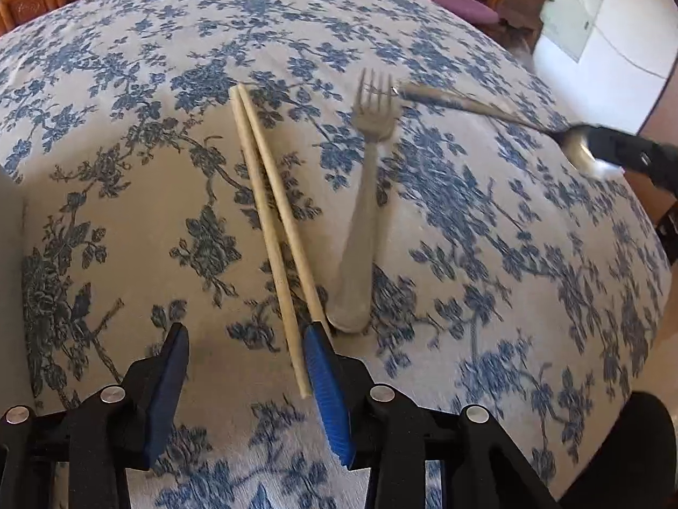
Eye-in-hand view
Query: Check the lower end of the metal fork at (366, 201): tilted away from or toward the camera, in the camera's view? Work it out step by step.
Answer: Ends: lower (342, 331); upper (378, 70)
Axis, upper to lower (right, down, forward): (-0.18, 0.84, -0.51)
Result: Toward
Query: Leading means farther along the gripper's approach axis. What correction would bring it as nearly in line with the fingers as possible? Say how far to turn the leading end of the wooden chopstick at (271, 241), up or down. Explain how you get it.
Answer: Ends: upper (232, 86); lower (306, 398)
Axis, lower to upper (right, down, forward): (-0.29, -0.87, 0.40)
Fingers: (-0.27, -0.28, 0.92)
Result: Turn it down by 46°
